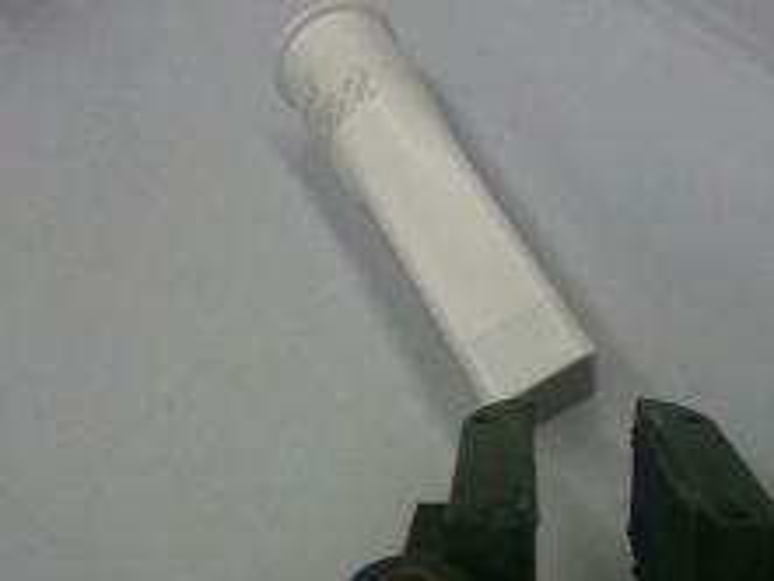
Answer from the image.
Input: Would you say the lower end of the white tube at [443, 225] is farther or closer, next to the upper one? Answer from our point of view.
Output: closer
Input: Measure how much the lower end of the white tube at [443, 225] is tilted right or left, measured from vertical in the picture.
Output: right by 33°
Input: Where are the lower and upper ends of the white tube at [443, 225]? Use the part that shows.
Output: [562, 409] and [305, 12]
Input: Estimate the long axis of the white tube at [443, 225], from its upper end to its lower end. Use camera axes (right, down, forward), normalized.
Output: x=0.46, y=0.77, z=-0.43
